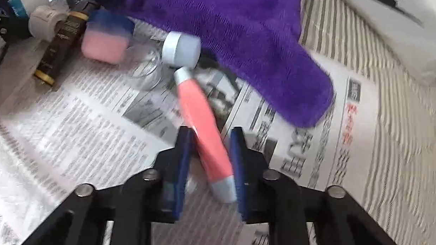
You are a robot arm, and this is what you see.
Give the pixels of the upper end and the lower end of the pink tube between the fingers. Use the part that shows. (x=181, y=67) and (x=230, y=203)
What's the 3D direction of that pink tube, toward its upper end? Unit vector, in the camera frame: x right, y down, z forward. [-0.34, -0.88, 0.33]
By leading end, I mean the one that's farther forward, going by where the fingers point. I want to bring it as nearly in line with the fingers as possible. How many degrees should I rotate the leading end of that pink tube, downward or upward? turn it 42° down
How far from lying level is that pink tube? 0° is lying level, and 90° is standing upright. 3°
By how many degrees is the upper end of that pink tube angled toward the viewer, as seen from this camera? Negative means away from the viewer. -19
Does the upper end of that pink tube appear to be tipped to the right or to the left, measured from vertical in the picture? left
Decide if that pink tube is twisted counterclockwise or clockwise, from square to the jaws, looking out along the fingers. CCW
